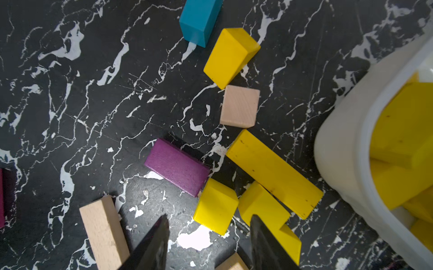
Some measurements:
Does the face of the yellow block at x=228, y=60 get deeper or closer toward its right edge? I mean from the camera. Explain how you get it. Normal (right, down, forward): x=-0.37, y=0.53, z=-0.76
Result: Closer
